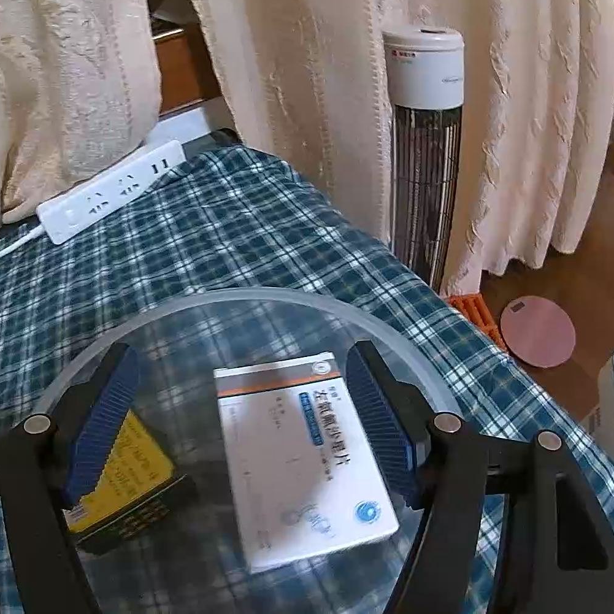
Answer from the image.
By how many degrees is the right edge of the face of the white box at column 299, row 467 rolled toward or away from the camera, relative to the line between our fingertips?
3 degrees toward
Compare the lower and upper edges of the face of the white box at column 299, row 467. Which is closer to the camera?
Lower
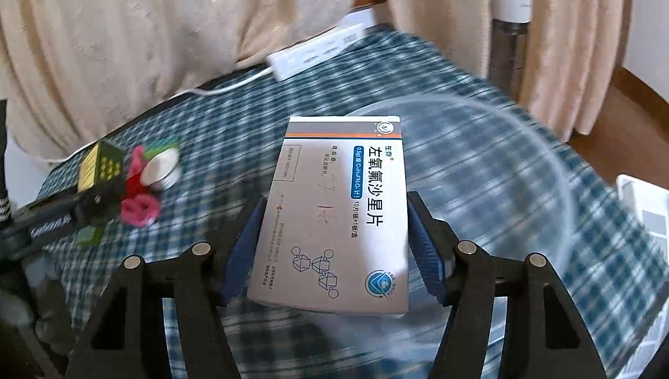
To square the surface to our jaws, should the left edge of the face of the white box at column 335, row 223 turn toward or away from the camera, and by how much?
Turn it 5 degrees toward the camera
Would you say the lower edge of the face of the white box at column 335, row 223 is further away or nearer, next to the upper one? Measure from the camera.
Nearer
